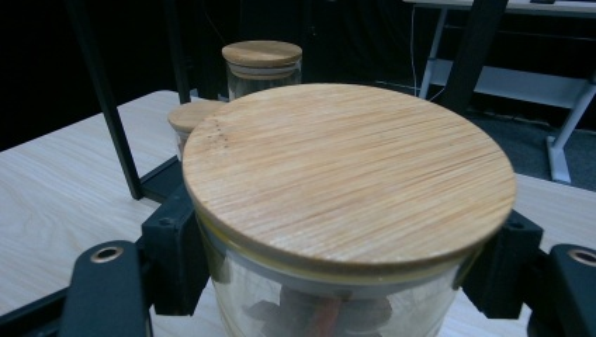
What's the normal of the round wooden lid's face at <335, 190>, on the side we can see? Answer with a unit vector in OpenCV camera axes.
(0.03, -0.79, -0.61)
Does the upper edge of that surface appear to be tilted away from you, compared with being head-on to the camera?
Yes
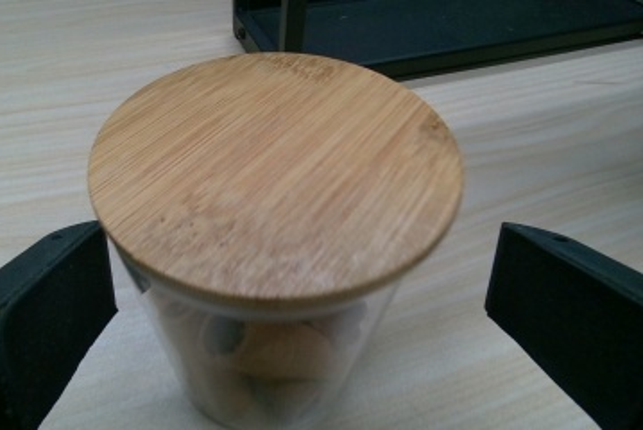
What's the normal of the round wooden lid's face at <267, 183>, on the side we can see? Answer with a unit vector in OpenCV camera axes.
(0.10, -0.66, -0.75)
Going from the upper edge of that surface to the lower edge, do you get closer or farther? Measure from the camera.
Closer
